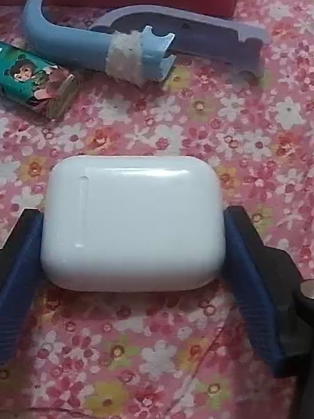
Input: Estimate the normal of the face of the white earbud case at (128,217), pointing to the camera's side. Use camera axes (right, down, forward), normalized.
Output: x=0.04, y=-0.33, z=-0.94
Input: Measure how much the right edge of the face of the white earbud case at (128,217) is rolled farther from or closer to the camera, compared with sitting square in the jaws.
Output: 1° closer
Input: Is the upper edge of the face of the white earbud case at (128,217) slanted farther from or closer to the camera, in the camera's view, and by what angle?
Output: 18° farther
